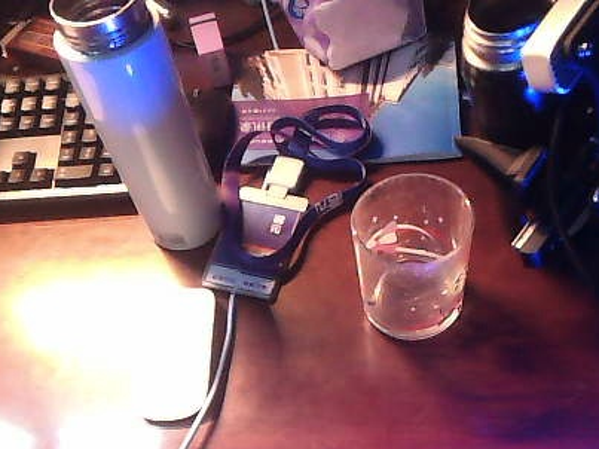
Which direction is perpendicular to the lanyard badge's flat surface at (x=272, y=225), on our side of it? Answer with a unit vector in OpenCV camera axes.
x=-0.15, y=-0.63, z=-0.76
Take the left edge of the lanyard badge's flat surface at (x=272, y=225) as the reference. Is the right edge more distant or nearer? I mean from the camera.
Nearer
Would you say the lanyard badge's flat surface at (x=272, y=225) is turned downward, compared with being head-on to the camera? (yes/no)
No
